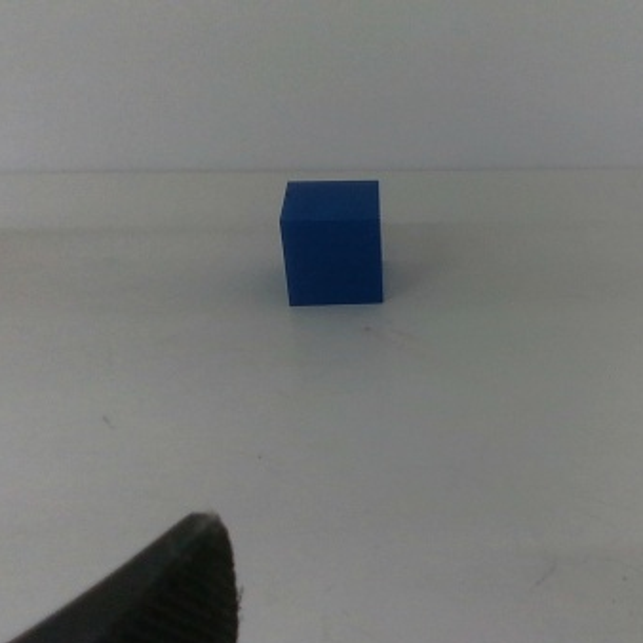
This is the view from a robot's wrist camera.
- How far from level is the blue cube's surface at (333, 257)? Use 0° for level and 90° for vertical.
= 85°
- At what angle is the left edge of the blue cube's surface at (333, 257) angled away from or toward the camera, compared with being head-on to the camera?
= Away by 1°
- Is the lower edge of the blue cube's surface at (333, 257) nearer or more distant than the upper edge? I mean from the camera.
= More distant
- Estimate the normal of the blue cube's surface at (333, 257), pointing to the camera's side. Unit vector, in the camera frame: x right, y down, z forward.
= x=-0.02, y=0.58, z=-0.82
